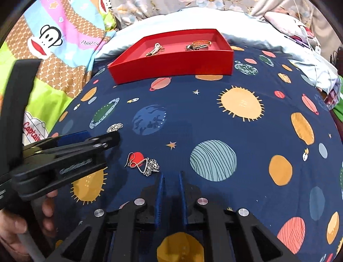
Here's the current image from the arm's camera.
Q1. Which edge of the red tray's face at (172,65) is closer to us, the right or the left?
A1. Right.

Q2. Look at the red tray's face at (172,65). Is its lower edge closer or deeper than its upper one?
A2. Deeper.

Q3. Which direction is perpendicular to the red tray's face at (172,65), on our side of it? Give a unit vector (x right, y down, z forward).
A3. (-0.14, 0.83, -0.54)

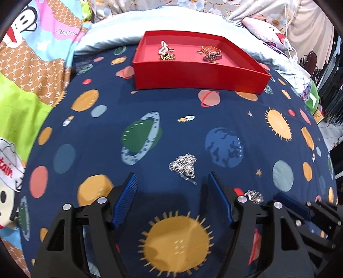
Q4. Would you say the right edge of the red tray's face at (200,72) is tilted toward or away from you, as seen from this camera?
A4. Away.

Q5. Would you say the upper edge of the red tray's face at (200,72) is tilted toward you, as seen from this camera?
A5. Yes.

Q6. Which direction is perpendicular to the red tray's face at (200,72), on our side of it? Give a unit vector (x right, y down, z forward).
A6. (0.10, 0.86, -0.50)

